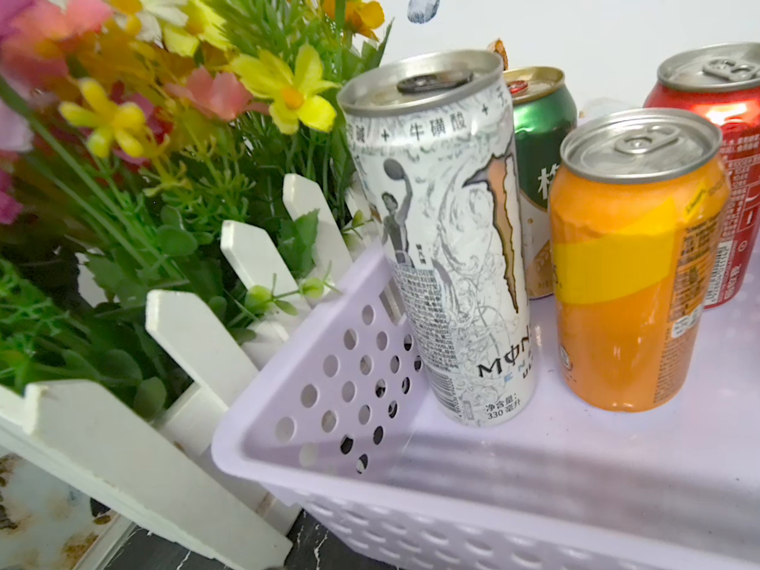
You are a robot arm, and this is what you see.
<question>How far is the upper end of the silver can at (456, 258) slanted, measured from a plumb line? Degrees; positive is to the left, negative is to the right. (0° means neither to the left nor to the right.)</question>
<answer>-4</answer>
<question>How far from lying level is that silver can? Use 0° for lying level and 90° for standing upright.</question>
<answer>86°.</answer>
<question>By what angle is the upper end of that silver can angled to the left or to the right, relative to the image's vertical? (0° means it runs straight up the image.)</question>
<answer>To the left by 11°.</answer>
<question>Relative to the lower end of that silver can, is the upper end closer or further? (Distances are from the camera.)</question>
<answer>Closer.</answer>
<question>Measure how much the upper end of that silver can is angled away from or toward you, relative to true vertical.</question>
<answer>Away from me by 2°.</answer>
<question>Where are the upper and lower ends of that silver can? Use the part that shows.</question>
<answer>(417, 56) and (488, 425)</answer>
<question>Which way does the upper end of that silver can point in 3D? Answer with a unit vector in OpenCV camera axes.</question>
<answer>x=-0.28, y=-0.83, z=-0.49</answer>
